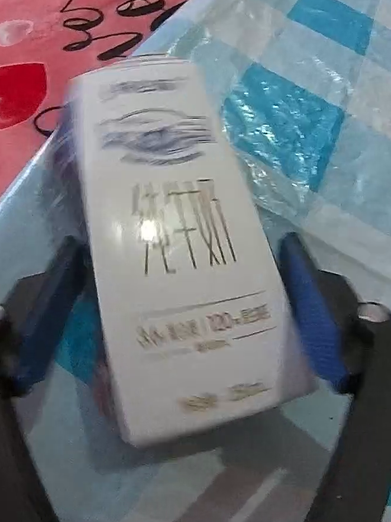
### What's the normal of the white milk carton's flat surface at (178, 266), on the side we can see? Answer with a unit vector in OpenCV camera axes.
(0.16, -0.27, -0.95)

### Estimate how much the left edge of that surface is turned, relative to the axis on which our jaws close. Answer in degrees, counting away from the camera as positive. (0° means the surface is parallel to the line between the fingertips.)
-6

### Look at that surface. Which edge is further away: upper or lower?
Upper

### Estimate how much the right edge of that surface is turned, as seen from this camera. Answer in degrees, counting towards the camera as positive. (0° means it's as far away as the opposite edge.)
-7

